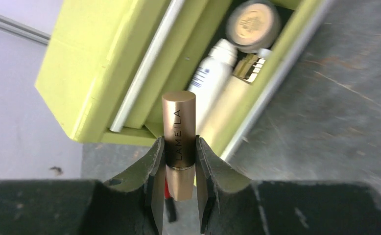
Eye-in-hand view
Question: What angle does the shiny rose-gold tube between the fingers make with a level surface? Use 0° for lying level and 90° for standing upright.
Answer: 27 deg

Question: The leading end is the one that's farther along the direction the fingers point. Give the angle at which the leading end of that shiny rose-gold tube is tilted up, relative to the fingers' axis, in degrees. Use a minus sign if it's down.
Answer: 64

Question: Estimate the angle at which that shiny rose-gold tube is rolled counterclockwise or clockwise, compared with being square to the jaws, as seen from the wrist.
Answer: counterclockwise by 1 deg

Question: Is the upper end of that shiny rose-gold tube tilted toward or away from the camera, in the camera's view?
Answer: toward the camera

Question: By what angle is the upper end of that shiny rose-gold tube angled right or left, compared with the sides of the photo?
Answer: left by 1 deg

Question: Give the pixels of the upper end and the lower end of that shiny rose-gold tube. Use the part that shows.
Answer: (178, 91) and (180, 200)

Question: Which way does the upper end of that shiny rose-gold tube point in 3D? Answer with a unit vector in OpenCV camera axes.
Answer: x=0.00, y=-0.91, z=-0.41

